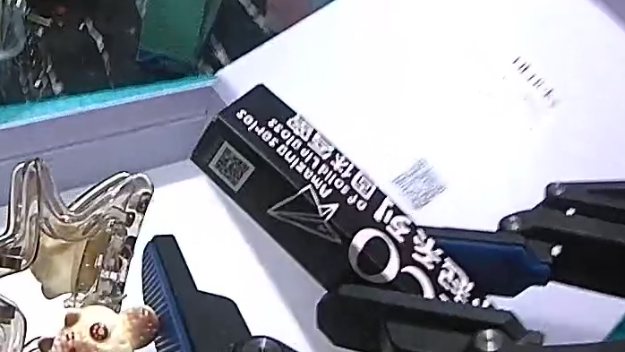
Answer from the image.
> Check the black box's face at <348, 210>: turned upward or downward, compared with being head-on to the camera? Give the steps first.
Normal (right, down, forward): (0.51, -0.55, -0.66)
Result: Up.
